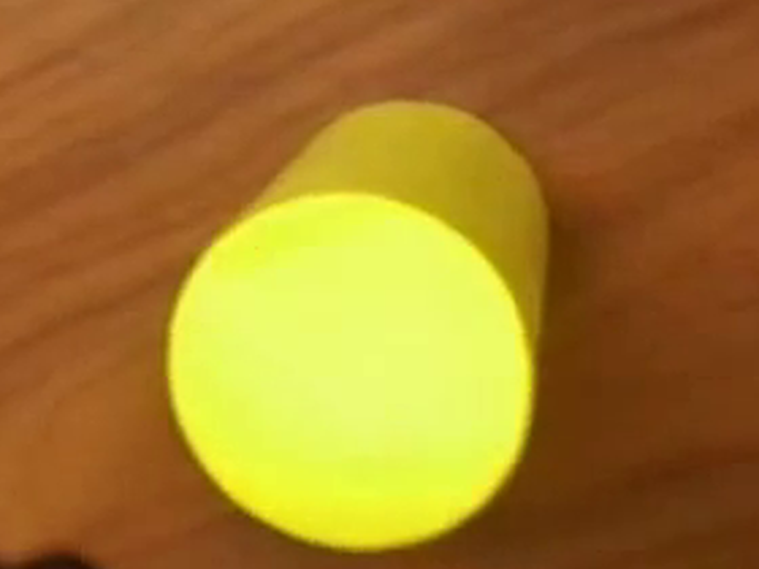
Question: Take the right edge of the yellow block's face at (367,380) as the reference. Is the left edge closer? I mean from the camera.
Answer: No.

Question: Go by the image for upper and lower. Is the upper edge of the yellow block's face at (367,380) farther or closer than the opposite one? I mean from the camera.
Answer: Closer.

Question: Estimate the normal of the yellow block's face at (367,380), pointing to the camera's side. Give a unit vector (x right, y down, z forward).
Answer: (-0.14, 0.29, -0.95)

